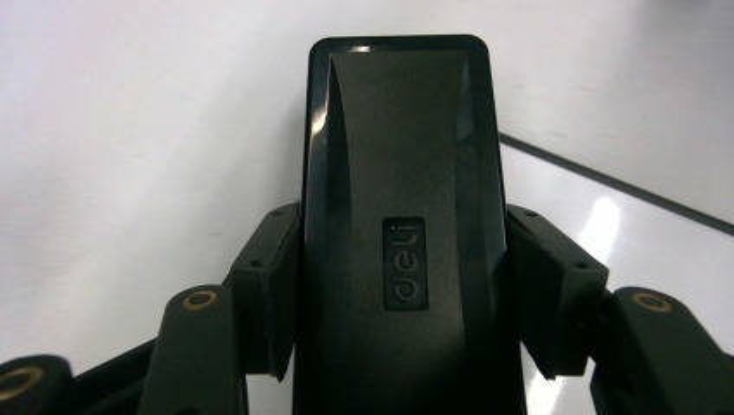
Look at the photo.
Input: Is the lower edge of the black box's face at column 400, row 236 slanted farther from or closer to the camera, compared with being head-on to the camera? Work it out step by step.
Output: Normal (right, down, forward): (-0.02, -0.24, -0.97)
Result: closer
